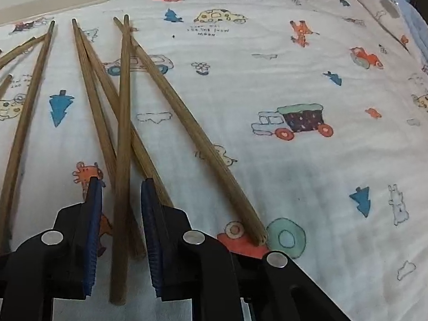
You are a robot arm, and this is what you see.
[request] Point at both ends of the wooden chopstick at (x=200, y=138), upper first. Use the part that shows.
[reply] (x=128, y=37) and (x=265, y=243)
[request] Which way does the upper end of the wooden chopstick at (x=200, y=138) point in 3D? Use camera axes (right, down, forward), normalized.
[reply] [-0.49, -0.75, 0.45]
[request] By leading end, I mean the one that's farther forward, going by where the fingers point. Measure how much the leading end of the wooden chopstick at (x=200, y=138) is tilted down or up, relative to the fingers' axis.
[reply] 28° up.
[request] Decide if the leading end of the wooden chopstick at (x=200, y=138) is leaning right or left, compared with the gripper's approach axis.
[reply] Left.
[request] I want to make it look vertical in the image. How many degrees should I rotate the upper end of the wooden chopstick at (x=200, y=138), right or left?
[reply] Turn it 34° right.
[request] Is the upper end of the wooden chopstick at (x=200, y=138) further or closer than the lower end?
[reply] Further.
